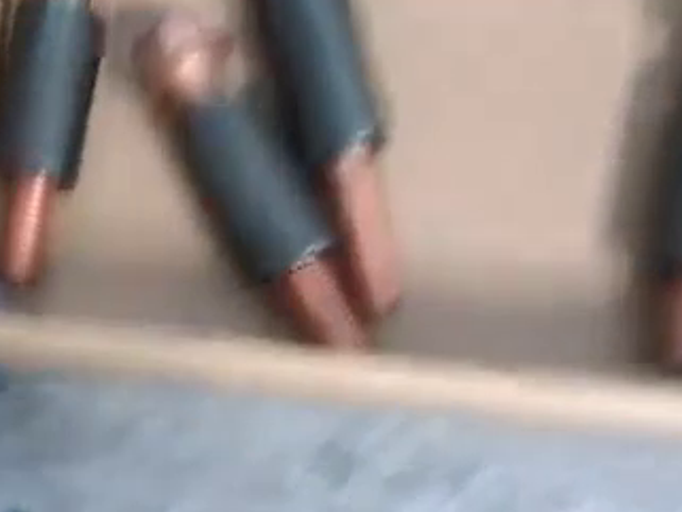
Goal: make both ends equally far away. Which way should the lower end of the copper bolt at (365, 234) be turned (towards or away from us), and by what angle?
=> turn it away from us by 4 degrees
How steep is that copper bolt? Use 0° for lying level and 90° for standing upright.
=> 7 degrees
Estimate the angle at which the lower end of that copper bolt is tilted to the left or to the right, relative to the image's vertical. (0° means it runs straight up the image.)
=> right by 11 degrees
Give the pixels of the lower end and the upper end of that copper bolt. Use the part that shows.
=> (381, 318) and (348, 148)
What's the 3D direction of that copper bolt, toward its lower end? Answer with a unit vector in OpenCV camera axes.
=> (0.22, 0.97, -0.06)
